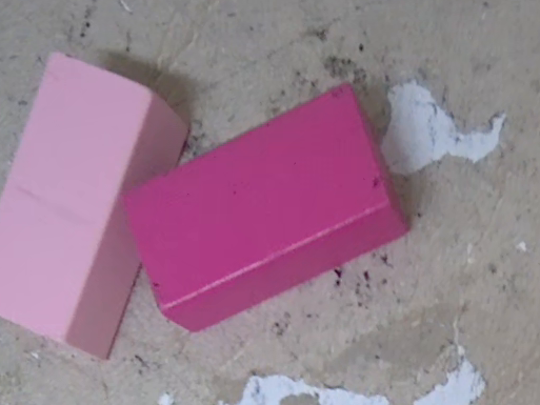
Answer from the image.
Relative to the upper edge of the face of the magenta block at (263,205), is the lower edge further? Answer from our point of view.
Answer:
No
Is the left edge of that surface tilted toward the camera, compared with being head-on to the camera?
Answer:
No
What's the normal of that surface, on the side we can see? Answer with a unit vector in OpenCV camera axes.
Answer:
[-0.42, -0.37, -0.83]
